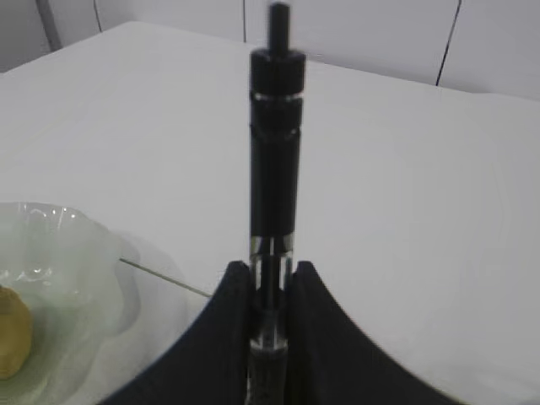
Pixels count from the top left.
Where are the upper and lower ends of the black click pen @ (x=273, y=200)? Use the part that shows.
(x=280, y=2) and (x=266, y=404)

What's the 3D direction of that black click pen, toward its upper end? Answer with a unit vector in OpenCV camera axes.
[0.03, -0.88, -0.48]

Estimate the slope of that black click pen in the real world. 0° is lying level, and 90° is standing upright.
78 deg

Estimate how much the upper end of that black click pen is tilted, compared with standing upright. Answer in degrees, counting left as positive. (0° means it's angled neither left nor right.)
0

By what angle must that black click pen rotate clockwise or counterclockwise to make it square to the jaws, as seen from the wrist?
turn it counterclockwise by 1 deg

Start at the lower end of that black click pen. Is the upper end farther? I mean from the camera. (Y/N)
N

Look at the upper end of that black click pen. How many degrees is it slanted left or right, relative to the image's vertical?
right by 2 deg

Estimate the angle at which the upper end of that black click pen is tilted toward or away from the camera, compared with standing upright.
away by 12 deg

